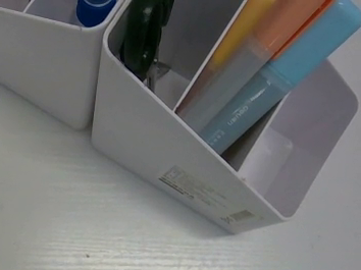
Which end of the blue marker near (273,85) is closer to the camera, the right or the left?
the right end
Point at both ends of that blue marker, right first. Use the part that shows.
(358,7) and (208,144)
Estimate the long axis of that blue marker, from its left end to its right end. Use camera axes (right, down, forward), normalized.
(0.66, -0.67, -0.32)
